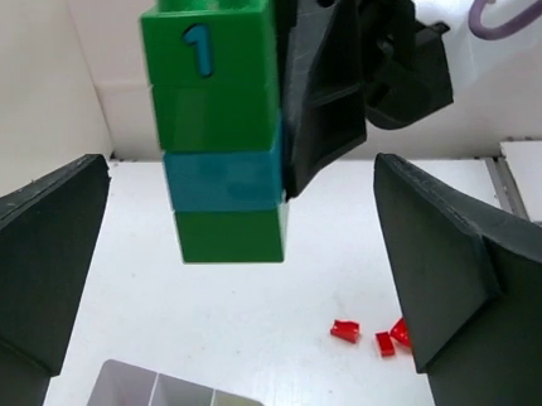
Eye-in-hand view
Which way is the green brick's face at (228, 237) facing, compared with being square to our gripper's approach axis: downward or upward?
Upward
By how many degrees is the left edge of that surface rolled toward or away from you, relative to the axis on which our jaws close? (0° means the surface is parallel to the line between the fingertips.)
Away from me by 5 deg
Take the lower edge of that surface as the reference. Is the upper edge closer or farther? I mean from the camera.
Closer
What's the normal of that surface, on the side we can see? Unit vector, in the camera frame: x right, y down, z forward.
x=-0.06, y=0.54, z=-0.84
